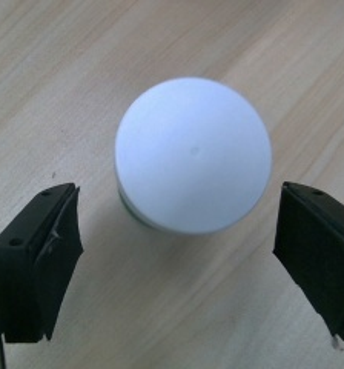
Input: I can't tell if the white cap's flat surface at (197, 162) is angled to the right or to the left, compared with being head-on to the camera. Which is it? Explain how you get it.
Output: Normal (right, down, forward): [0.15, -0.12, -0.98]
Result: to the right
